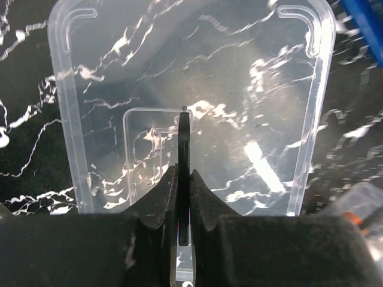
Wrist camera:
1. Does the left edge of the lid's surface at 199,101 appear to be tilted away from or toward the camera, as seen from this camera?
toward
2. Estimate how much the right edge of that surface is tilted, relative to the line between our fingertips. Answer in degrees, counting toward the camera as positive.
-11
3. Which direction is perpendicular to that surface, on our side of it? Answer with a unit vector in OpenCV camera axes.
x=0.20, y=0.24, z=-0.95
